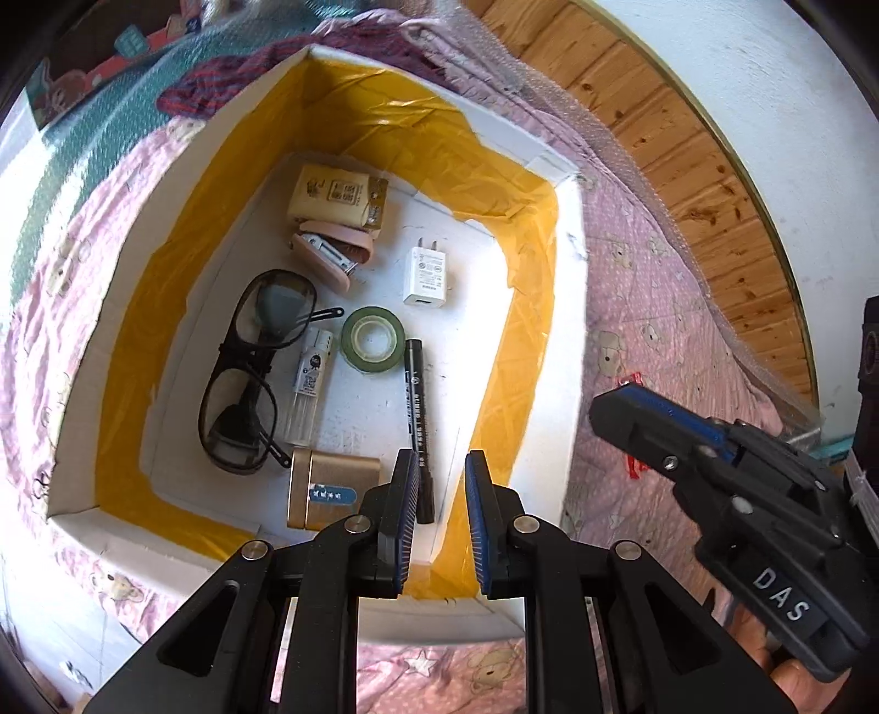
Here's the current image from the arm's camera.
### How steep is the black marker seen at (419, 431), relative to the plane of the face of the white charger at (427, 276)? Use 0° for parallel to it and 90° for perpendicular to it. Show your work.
Ends: upper (409, 339); lower (430, 524)
Axis, lower to upper (right, down, forward): x=-0.11, y=-0.98, z=0.16
Other normal: x=0.34, y=-0.17, z=-0.92
Result: 1 degree.

